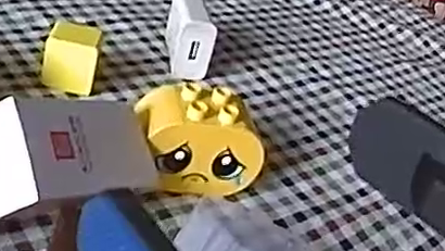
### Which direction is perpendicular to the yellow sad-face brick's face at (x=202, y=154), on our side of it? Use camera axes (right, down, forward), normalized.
x=0.24, y=0.51, z=-0.83

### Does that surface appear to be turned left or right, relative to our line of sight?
Right.

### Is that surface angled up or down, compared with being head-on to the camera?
Down.

